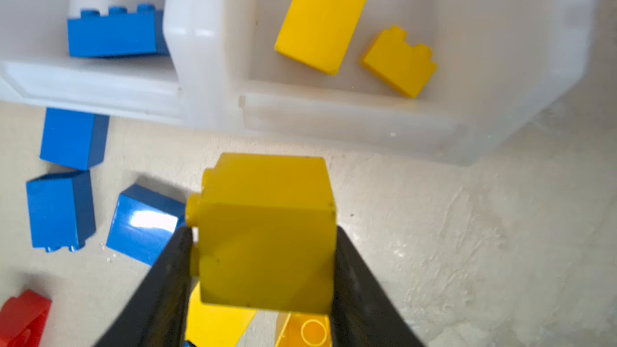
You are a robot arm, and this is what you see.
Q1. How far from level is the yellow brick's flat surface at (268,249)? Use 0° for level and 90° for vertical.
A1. 5°

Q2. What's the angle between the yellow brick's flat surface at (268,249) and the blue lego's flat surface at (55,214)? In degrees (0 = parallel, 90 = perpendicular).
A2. 7°

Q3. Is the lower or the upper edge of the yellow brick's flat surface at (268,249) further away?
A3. the lower edge

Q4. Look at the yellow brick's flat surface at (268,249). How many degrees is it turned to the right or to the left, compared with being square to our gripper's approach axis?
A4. 7° to the left

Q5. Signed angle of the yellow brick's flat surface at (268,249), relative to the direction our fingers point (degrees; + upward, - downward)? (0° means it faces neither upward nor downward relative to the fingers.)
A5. 19

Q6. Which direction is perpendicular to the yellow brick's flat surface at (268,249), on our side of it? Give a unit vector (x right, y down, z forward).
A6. [0.05, 0.41, -0.91]

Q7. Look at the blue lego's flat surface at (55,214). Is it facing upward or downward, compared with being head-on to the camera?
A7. downward

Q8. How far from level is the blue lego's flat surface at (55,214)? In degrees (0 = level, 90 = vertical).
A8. 2°

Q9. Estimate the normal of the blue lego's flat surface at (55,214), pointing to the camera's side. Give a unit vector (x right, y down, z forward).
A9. [0.05, 0.29, -0.95]

